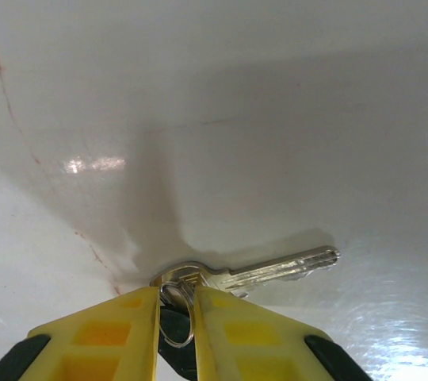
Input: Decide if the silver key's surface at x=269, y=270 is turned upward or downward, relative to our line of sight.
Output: downward
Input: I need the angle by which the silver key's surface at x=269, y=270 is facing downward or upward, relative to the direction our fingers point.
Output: 7 degrees downward
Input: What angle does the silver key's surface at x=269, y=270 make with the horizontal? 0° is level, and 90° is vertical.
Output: 3 degrees
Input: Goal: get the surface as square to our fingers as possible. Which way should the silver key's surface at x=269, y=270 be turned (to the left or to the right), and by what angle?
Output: turn it 6 degrees to the right
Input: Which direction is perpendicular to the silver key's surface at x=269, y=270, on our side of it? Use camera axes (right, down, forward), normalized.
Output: [0.00, 0.56, -0.83]
